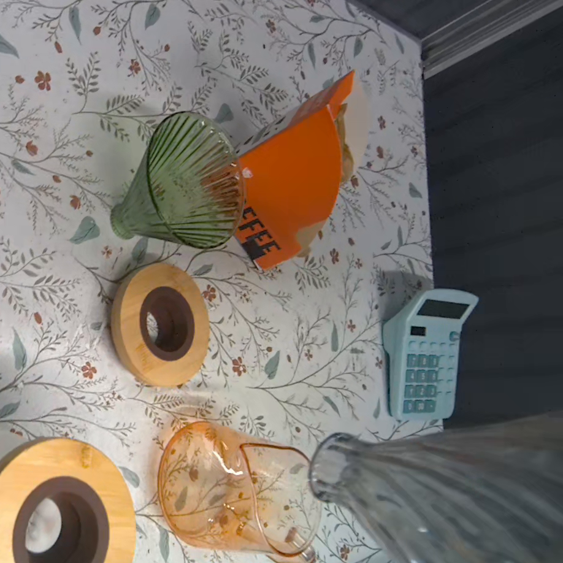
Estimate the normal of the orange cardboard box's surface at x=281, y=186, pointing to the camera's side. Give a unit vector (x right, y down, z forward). (-0.35, 0.60, -0.72)
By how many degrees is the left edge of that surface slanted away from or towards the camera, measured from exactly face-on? Away from the camera by 22°.
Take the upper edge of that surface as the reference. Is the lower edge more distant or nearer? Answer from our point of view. More distant.
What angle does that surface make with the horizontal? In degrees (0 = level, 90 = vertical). 88°.
